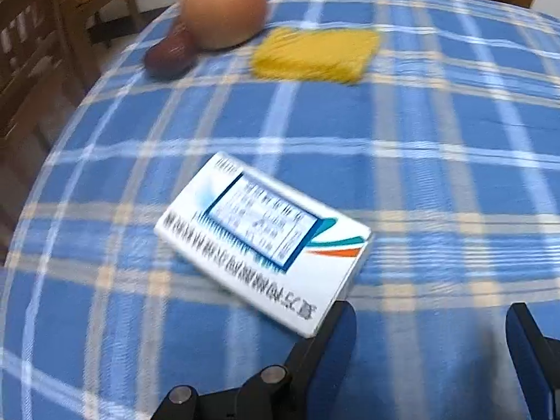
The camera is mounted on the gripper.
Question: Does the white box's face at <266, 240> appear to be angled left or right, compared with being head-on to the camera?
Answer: Left

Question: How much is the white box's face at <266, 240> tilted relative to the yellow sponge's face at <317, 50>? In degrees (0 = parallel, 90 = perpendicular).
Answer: 3°

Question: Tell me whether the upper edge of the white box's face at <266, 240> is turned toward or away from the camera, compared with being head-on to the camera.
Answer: Away

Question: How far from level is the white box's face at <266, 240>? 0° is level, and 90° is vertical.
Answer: 2°

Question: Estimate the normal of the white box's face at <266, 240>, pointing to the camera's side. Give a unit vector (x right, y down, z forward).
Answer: [-0.15, -0.54, -0.82]

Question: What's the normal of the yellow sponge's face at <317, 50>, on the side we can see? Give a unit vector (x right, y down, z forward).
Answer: [-0.18, -0.50, -0.85]

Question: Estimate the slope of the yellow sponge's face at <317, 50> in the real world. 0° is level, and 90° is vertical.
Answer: 4°

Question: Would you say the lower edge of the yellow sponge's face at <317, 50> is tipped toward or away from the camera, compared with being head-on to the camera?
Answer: Toward

